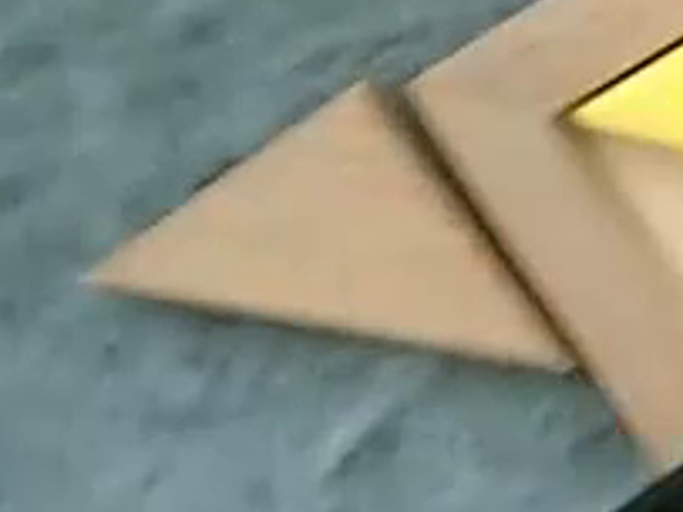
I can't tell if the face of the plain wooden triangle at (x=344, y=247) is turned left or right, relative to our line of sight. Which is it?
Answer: Left.
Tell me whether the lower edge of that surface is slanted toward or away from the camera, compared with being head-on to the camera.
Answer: Away.
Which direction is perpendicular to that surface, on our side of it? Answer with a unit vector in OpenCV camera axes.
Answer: [-0.35, 0.27, -0.90]
